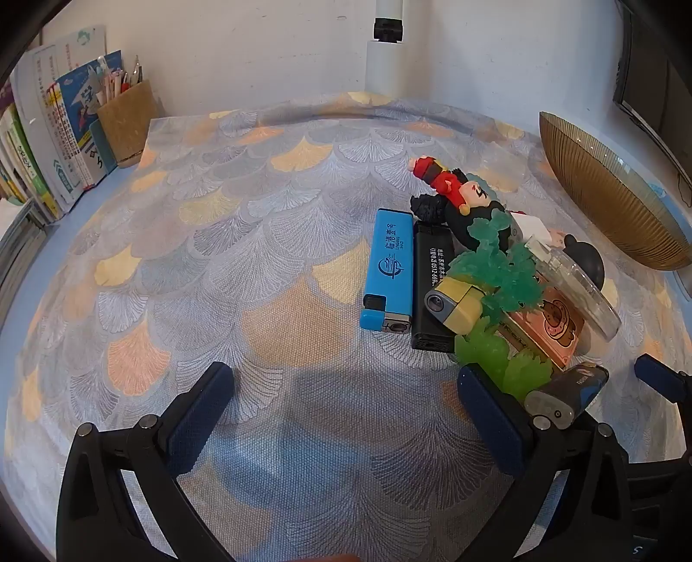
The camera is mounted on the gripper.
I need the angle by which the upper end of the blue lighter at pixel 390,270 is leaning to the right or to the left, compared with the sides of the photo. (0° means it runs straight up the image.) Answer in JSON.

{"direction": "right", "degrees": 3}

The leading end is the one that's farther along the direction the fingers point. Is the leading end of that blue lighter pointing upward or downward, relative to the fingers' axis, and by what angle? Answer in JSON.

{"direction": "up", "degrees": 39}

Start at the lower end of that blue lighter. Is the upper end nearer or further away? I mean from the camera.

further away

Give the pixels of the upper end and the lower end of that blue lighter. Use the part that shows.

393,209 and 386,332

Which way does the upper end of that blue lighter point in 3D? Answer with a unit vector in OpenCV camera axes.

x=0.15, y=-0.79, z=0.60

